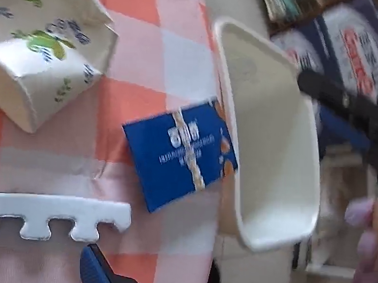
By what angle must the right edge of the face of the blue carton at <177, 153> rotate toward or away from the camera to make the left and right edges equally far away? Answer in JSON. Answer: {"turn": "toward", "degrees": 40}
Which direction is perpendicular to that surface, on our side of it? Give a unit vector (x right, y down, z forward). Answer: x=0.67, y=-0.13, z=-0.73
